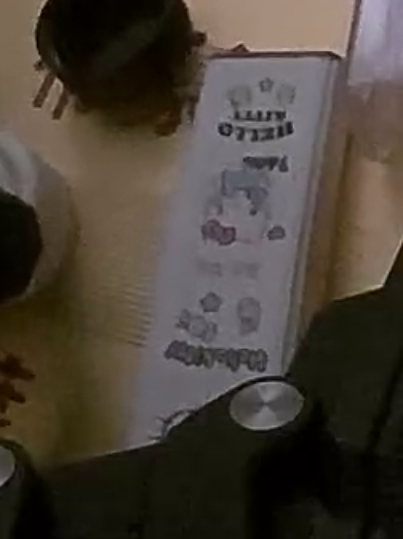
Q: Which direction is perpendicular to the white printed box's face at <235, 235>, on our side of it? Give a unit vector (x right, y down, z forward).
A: [-0.42, -0.38, -0.82]
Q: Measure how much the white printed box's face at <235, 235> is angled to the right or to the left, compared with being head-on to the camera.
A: 26 degrees left
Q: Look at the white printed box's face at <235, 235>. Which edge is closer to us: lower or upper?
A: lower
